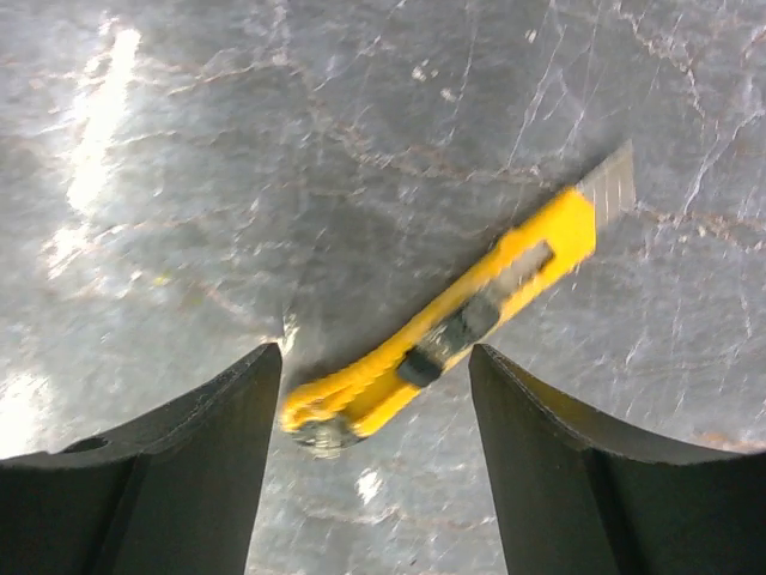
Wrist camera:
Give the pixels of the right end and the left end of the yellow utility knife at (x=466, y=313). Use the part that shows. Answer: (x=646, y=160) and (x=300, y=452)
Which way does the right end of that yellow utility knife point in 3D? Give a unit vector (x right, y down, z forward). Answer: x=0.75, y=-0.65, z=-0.08
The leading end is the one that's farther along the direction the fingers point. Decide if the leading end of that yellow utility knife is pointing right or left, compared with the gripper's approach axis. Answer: right
